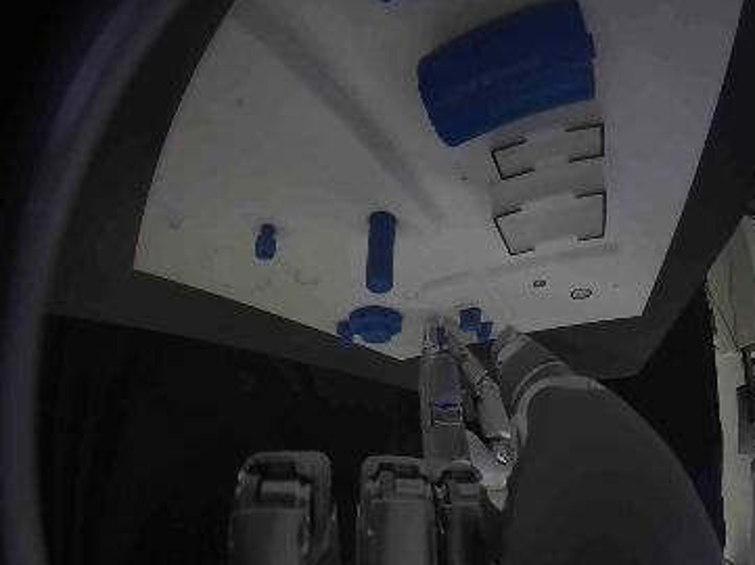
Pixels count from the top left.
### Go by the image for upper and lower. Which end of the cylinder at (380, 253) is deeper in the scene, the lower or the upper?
upper

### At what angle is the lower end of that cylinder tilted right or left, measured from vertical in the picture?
3 degrees left

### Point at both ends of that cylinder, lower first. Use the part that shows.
(378, 294) and (383, 212)

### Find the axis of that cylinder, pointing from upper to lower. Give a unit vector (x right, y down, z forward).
x=-0.03, y=0.91, z=-0.40

